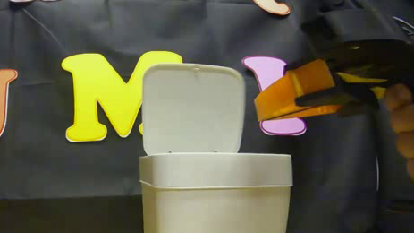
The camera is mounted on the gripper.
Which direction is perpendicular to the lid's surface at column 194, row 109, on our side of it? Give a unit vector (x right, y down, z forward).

[0.36, -0.13, -0.92]

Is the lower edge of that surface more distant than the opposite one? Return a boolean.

false

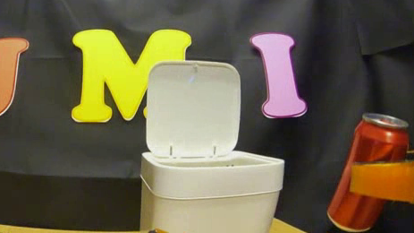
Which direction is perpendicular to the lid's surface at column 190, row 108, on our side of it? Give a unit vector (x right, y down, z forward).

[0.36, 0.03, -0.93]

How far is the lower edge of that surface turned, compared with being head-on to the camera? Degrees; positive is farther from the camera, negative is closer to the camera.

0

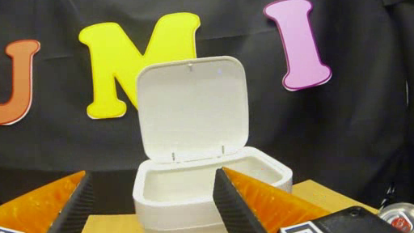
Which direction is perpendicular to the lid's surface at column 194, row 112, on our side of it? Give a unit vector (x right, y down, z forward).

[0.21, 0.18, -0.96]

